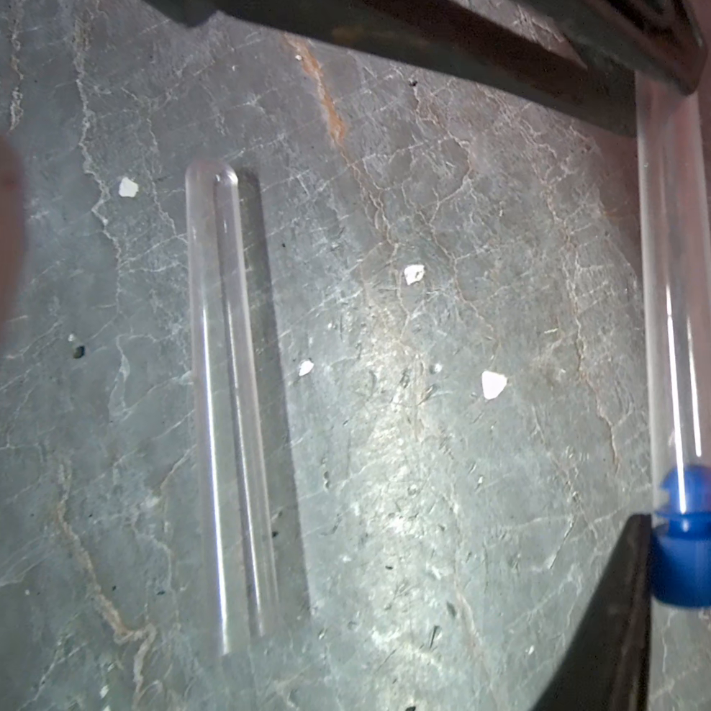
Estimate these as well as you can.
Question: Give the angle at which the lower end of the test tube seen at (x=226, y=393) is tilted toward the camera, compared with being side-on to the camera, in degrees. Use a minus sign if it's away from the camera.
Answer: 17

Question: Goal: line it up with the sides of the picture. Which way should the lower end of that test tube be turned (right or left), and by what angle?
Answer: turn it left by 5°

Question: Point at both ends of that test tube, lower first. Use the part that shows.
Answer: (x=246, y=645) and (x=207, y=159)

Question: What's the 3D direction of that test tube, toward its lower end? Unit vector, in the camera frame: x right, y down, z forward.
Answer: (0.17, 0.94, -0.29)

